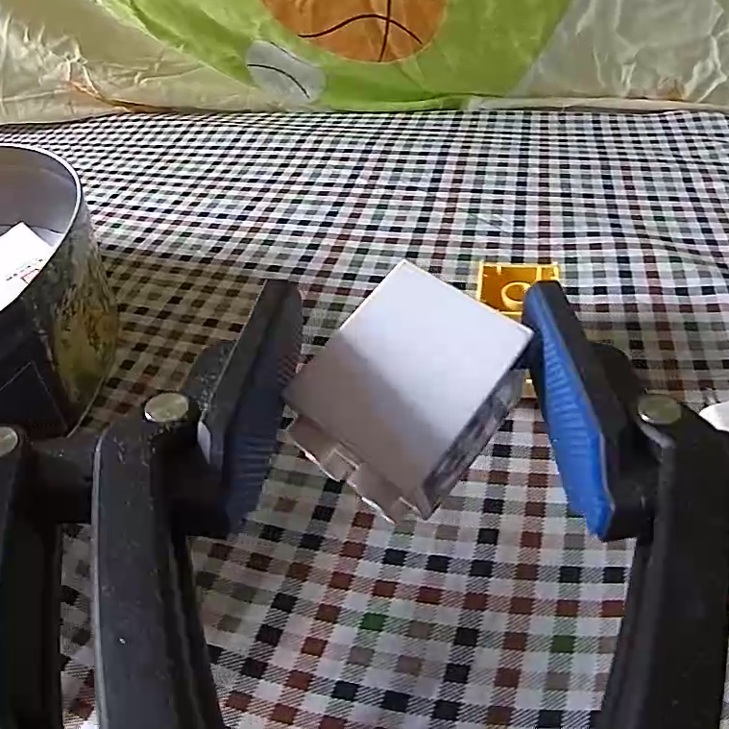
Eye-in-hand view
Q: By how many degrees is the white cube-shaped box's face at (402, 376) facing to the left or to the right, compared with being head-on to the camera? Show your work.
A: Normal (right, down, forward): (-0.08, -0.41, -0.91)
Result: 2 deg left
